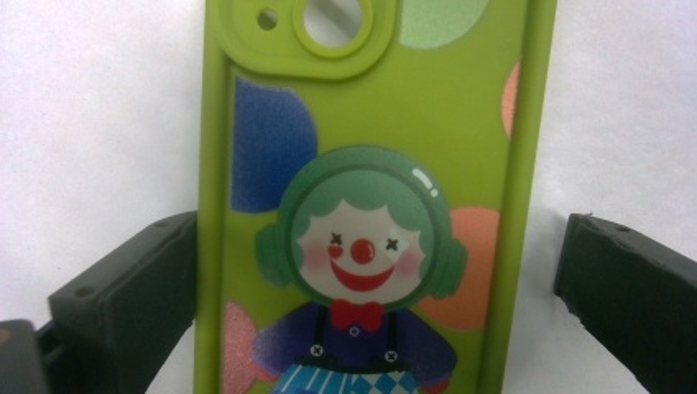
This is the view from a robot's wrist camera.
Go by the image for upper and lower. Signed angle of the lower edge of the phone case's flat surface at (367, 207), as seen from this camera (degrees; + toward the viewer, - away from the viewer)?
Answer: -9
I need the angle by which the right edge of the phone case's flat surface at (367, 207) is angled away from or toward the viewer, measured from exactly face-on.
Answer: Away by 3 deg.
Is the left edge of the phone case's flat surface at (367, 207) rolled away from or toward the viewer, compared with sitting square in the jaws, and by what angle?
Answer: 0 deg.
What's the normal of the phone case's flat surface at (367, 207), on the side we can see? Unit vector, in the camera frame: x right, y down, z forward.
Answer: [0.01, 0.12, -0.99]
